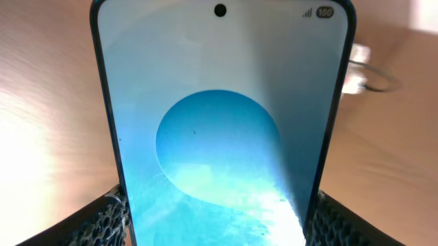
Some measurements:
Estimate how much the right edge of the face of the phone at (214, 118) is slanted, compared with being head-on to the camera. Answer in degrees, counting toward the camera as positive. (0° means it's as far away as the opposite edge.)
3
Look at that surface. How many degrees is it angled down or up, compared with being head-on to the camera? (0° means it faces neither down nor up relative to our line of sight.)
21° down.
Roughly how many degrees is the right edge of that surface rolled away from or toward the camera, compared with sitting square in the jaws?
1° toward the camera.
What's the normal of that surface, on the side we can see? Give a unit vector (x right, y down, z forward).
(-0.02, 0.37, -0.93)
